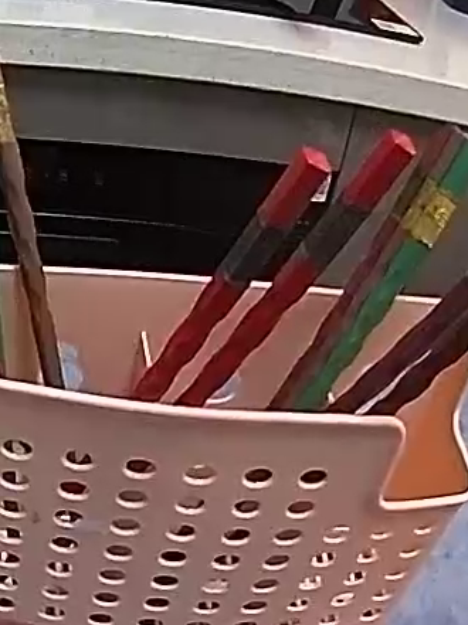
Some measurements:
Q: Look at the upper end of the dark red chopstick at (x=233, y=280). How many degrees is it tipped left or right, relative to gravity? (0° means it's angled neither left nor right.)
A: 21 deg right
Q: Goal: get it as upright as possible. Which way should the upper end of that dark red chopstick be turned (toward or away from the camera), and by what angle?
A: turn it 1 deg away from the camera
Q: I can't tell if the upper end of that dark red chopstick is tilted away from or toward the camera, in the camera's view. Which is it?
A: toward
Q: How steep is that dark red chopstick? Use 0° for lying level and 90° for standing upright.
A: 69 deg
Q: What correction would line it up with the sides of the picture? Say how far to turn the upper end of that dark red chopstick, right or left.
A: turn it 38 deg left
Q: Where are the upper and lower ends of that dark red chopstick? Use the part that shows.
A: (x=327, y=156) and (x=135, y=402)
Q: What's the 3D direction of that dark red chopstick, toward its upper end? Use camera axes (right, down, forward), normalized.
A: x=0.54, y=-0.64, z=-0.54
